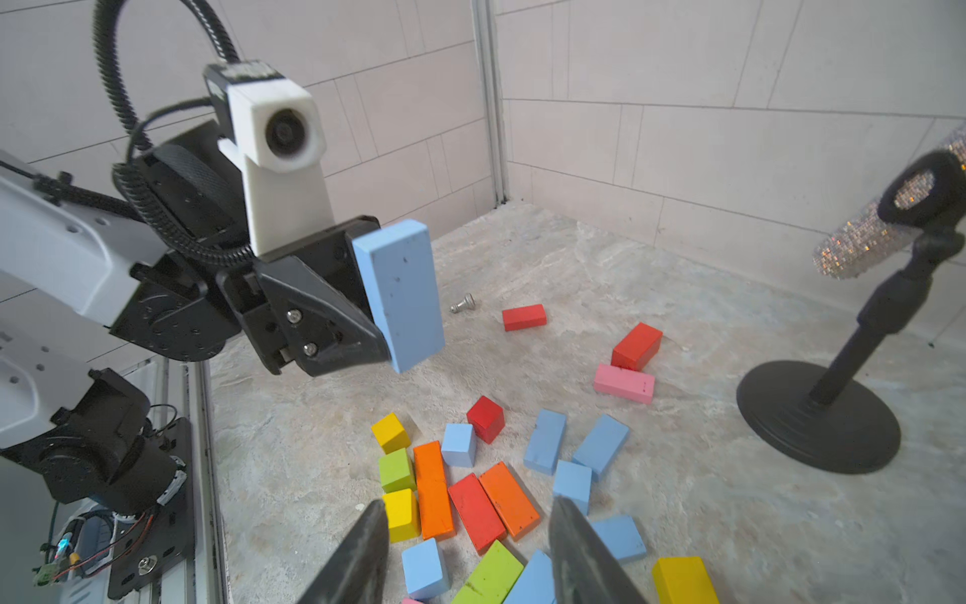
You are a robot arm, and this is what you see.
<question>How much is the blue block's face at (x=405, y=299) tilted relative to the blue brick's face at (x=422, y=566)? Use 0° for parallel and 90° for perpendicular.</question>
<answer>89 degrees</answer>
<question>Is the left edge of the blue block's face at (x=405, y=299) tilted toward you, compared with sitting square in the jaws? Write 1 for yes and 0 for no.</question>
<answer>1</answer>
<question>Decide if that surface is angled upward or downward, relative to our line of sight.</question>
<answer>downward</answer>
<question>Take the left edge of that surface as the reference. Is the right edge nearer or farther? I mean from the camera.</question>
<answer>farther</answer>
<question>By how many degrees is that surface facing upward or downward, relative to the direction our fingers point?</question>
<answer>4 degrees downward</answer>
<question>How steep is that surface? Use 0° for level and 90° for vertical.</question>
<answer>89 degrees</answer>
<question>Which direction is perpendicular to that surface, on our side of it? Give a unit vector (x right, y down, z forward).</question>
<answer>[0.58, 0.40, -0.71]</answer>
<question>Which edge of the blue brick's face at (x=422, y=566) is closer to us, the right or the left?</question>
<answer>the right edge</answer>
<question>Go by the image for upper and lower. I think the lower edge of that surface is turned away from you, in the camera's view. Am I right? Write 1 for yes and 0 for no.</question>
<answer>0</answer>
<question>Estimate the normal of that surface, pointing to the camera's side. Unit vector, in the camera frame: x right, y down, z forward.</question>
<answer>[-0.16, -0.79, -0.59]</answer>
